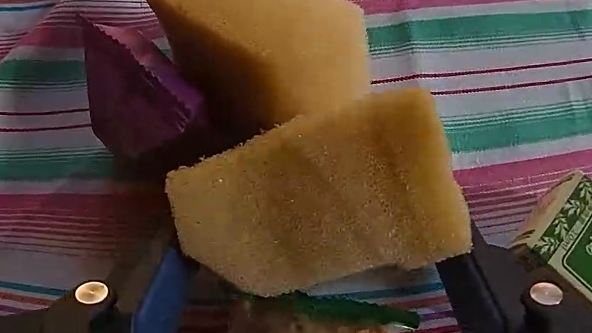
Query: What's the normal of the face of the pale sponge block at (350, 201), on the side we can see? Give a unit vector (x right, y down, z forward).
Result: x=-0.25, y=0.06, z=-0.97
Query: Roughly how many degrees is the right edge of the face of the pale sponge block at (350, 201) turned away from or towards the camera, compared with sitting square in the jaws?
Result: towards by 12°
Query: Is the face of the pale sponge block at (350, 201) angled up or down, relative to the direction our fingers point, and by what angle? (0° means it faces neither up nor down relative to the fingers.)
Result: up by 22°
